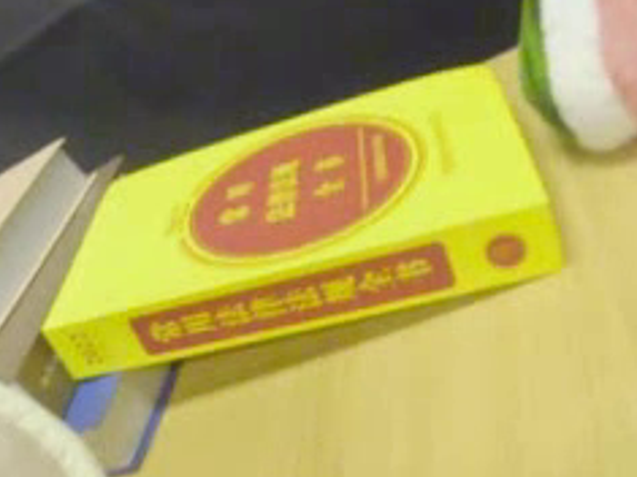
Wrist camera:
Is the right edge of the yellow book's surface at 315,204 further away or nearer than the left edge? Nearer
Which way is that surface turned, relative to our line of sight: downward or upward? Upward
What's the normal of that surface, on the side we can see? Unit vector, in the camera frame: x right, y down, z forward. (-0.34, -0.77, -0.54)
